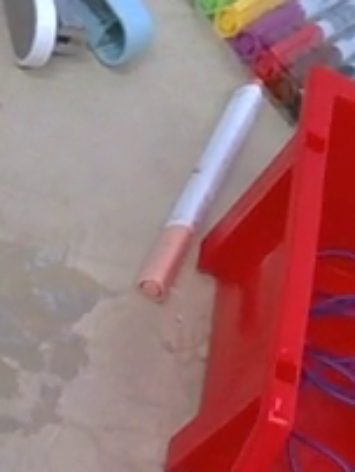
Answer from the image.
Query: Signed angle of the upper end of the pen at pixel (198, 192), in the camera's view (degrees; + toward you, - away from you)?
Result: -45
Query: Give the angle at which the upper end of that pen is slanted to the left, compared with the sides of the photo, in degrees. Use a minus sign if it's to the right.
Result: -28
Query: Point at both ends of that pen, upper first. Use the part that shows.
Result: (257, 82) and (144, 294)
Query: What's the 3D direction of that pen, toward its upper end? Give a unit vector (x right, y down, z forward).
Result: x=0.35, y=-0.65, z=0.67
